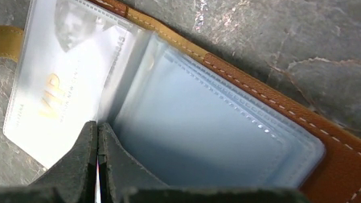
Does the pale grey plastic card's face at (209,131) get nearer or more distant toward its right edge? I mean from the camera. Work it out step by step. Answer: Normal (right, down, forward): x=-0.44, y=0.09, z=-0.89
Result: nearer
